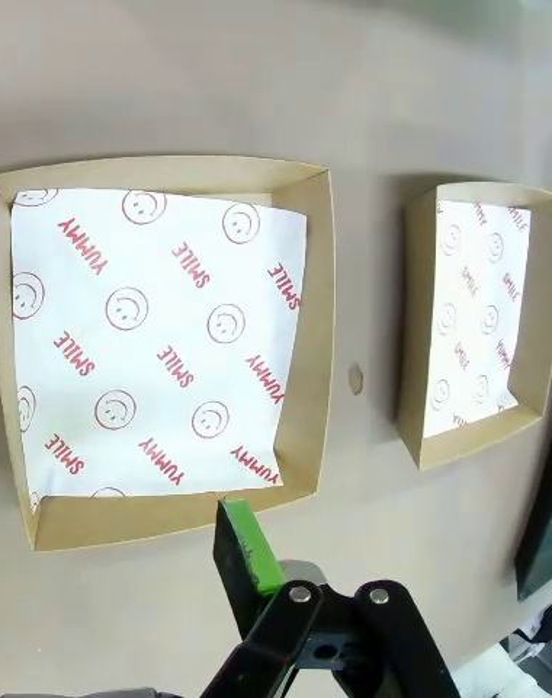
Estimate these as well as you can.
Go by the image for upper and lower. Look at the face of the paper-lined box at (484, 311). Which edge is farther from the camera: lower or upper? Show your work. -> Normal (right, down, forward): (0.48, 0.23, -0.84)
Result: lower
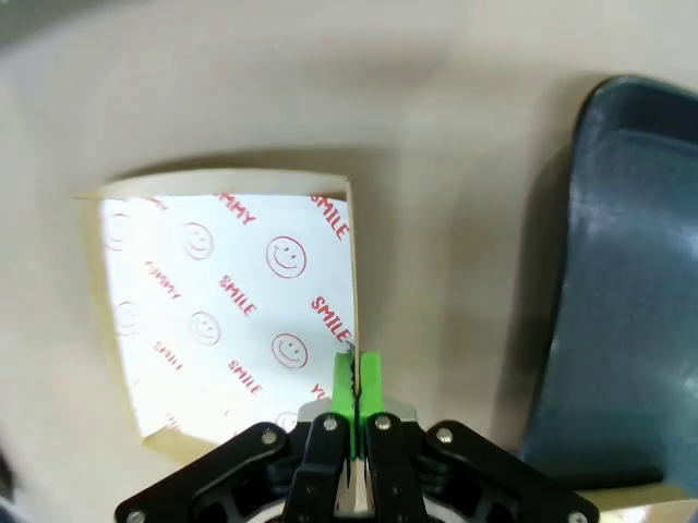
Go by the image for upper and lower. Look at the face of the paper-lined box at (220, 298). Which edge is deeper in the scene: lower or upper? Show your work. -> Normal (right, down, forward): (-0.15, 0.27, -0.95)
Result: lower
